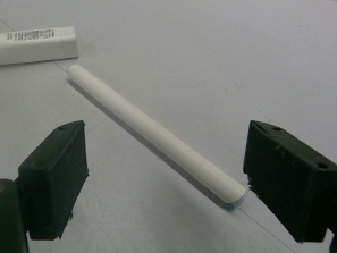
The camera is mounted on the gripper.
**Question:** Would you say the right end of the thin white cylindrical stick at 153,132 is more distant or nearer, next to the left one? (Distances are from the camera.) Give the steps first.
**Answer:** Ends: right 239,199; left 69,68
Axis, left to right (right, down, forward): [0.76, 0.56, -0.33]
Result: nearer

